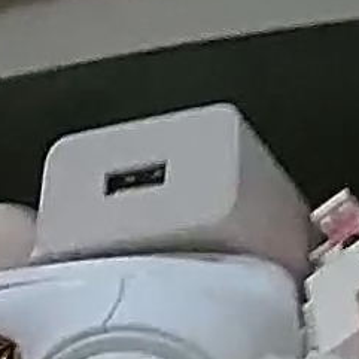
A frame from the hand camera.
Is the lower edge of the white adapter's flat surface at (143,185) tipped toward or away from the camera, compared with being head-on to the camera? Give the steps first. Normal (right, down, forward): [-0.35, -0.59, -0.73]
Result: toward
